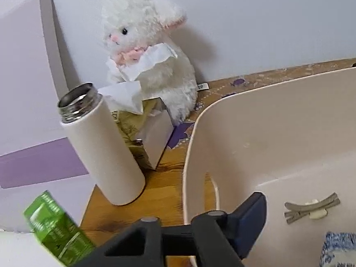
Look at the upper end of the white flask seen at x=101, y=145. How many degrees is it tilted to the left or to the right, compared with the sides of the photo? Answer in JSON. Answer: {"direction": "left", "degrees": 28}
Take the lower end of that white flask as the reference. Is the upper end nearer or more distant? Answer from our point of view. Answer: nearer
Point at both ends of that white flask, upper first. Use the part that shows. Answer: x=74, y=88 and x=133, y=200
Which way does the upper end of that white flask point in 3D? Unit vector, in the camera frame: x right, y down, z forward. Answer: x=-0.33, y=-0.79, z=-0.51
